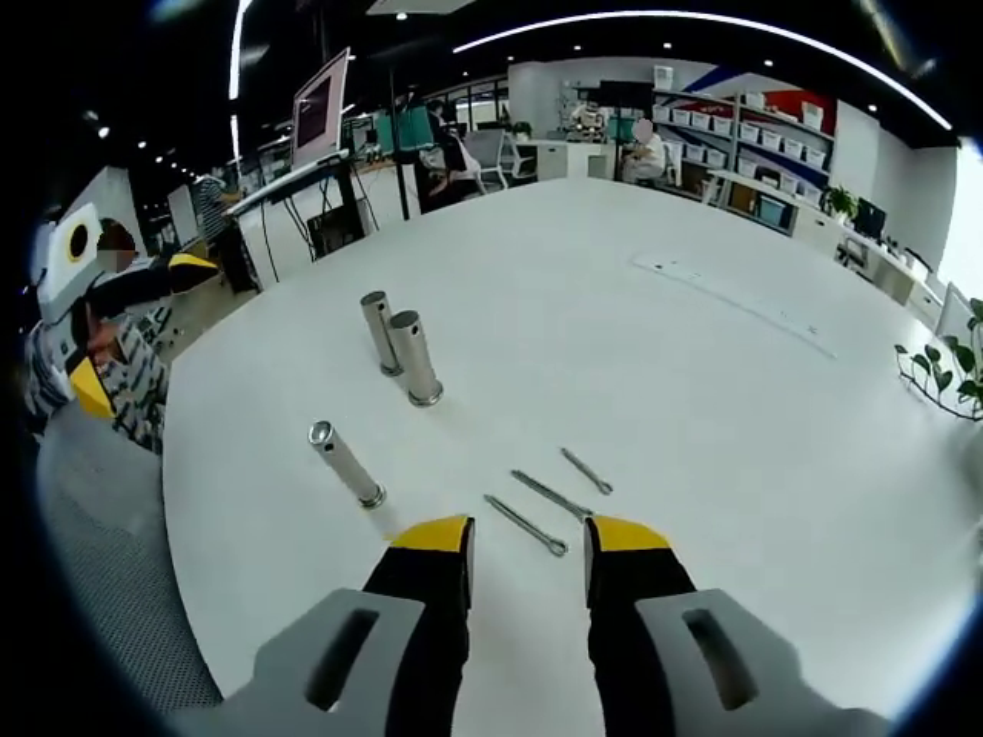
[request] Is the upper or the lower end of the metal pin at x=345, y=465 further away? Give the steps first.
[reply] Ends: upper x=313, y=424; lower x=380, y=504
Axis, lower to upper (right, down, forward): x=-0.12, y=-0.74, z=-0.67
Result: Lower.
